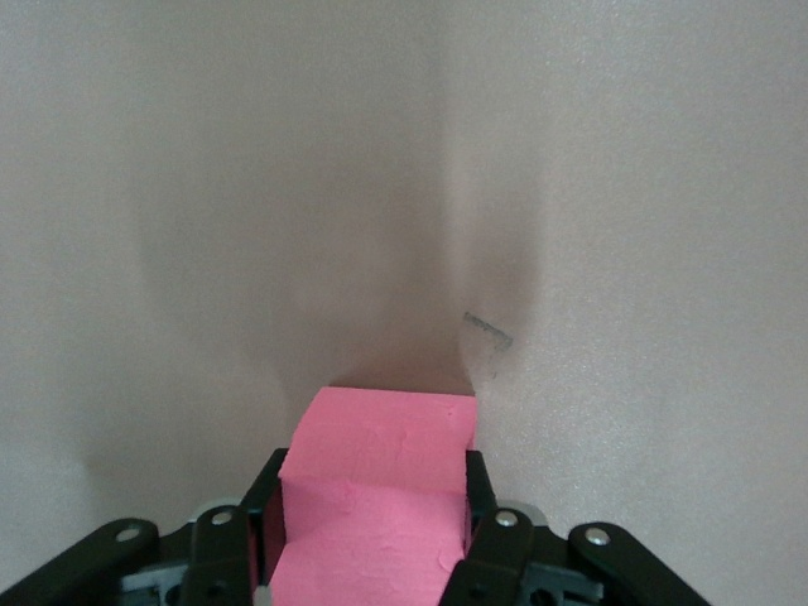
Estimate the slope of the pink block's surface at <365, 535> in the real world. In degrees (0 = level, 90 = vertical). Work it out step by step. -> Normal (right, down, forward): x=-0.13, y=0.20, z=-0.97
Up: x=-0.15, y=0.22, z=-0.97
Result: 2°.
